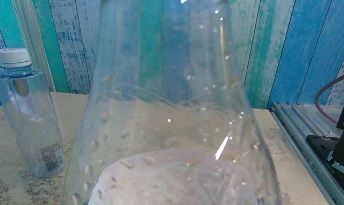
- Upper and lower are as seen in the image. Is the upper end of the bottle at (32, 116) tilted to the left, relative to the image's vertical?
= Yes.
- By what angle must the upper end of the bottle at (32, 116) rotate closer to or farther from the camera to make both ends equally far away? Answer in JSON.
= {"turn": "farther", "degrees": 17}
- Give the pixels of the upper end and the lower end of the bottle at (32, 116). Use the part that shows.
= (12, 48) and (49, 177)
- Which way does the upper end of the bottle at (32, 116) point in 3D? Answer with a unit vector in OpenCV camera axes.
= x=-0.01, y=-0.96, z=-0.27
